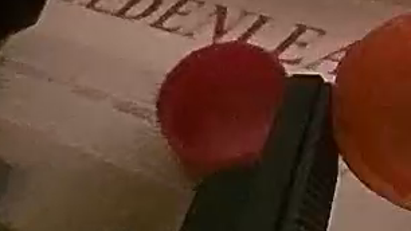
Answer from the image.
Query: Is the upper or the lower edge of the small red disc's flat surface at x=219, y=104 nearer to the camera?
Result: The lower edge
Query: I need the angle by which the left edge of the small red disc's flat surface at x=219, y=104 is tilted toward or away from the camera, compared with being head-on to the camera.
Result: Away from the camera by 22°
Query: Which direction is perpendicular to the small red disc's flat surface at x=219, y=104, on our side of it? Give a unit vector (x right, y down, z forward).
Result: [-0.36, -0.39, -0.85]
